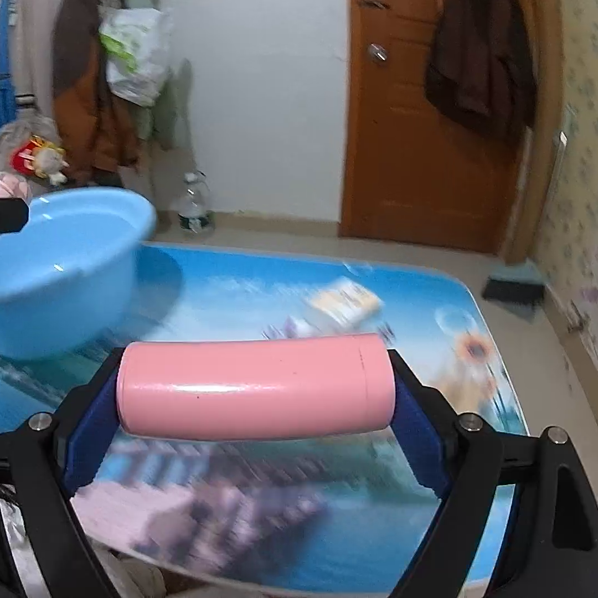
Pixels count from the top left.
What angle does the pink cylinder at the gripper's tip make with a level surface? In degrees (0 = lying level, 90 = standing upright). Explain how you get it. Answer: Ends: right (393, 378); left (117, 390)
Axis, left to right (right, down, forward): x=0.99, y=-0.07, z=0.08
Up: x=0.07, y=-0.81, z=-0.59
Result: 4 degrees
